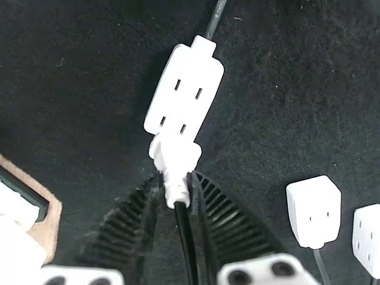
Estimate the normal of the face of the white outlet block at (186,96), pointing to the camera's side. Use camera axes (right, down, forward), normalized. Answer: [0.06, 0.35, -0.93]
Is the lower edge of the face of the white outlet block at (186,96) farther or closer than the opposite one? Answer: farther
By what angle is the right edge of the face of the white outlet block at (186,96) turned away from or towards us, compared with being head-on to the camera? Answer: away by 3 degrees
